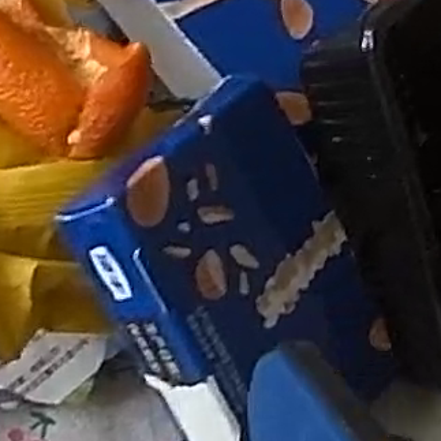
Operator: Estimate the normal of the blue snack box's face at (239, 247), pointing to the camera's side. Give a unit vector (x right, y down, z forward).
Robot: [0.66, -0.12, -0.74]
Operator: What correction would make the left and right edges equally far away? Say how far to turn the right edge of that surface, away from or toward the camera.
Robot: turn it toward the camera by 43°
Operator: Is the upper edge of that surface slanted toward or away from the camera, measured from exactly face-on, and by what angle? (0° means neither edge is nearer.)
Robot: away from the camera by 8°
